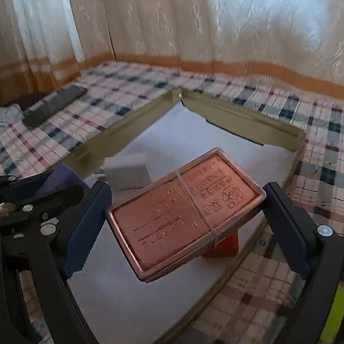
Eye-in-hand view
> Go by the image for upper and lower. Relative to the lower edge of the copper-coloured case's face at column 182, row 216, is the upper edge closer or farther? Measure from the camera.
farther
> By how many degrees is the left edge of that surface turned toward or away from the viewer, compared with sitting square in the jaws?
2° away
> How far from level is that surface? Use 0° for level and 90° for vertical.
8°
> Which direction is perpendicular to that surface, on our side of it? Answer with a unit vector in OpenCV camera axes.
[-0.08, -0.56, -0.83]
